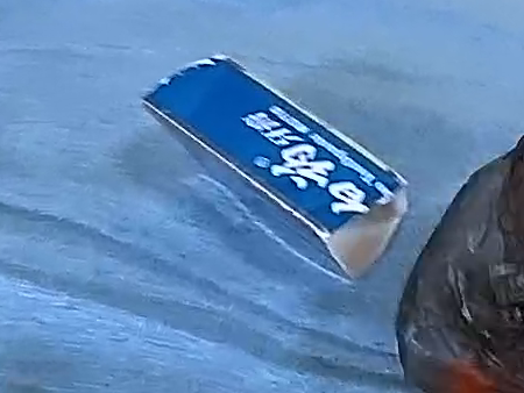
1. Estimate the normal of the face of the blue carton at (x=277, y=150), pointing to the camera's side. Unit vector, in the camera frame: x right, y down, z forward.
(0.05, -0.64, -0.77)
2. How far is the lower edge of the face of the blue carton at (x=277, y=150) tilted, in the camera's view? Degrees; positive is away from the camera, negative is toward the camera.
-44
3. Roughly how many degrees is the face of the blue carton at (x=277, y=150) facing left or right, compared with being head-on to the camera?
right by 6 deg
